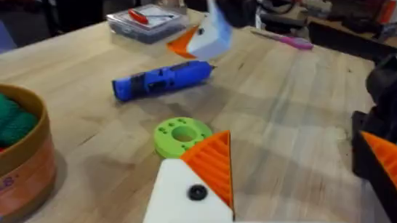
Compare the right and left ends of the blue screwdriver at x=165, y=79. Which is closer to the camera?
left
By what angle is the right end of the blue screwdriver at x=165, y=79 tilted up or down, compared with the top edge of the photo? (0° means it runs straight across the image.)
up by 14 degrees
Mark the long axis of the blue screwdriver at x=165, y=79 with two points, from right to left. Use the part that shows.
x=213, y=68 and x=113, y=92
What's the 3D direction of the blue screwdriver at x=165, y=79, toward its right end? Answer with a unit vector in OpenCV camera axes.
[0.85, -0.29, 0.45]
